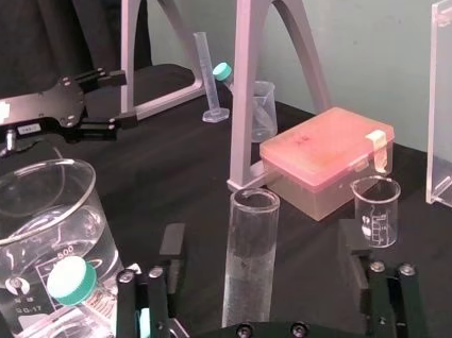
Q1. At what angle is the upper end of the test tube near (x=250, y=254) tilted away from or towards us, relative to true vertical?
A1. Away by 12°.

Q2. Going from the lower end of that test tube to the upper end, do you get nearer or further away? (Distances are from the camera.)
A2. Nearer.

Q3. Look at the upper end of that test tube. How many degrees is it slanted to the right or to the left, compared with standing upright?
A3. Right by 14°.

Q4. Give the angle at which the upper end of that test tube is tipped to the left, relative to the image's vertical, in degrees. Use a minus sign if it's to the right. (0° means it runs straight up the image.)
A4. -4

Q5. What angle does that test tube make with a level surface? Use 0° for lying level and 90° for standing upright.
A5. 72°.

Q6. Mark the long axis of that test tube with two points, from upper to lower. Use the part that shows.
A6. (x=254, y=188) and (x=245, y=328)

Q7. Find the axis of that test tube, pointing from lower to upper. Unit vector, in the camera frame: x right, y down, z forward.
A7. (0.05, -0.94, -0.35)

